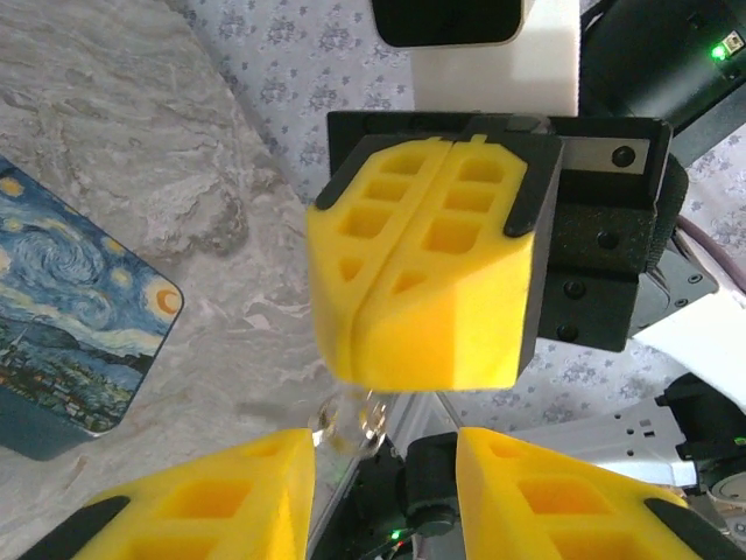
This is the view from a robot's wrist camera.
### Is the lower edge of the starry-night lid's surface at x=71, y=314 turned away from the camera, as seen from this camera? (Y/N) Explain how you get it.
Normal (right, down, forward): x=0.78, y=-0.41, z=-0.47
Result: N

